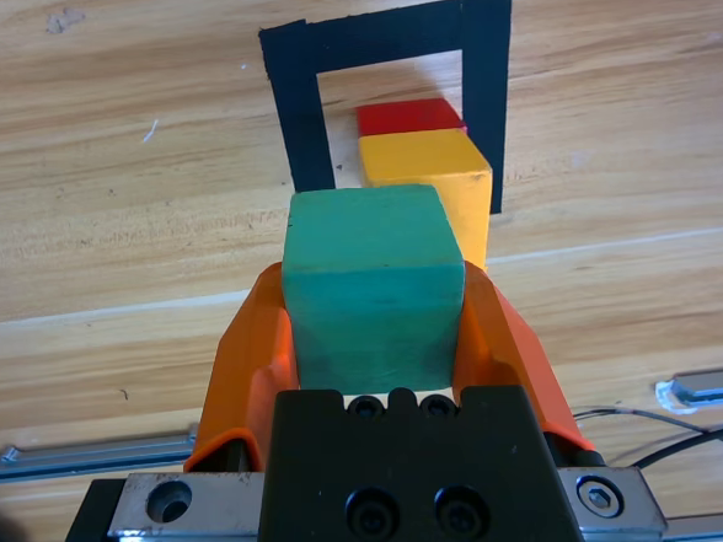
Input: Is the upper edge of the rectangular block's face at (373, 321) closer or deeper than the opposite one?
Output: closer
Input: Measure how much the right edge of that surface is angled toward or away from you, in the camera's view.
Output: away by 5°
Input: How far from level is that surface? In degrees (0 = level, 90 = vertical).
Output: 2°
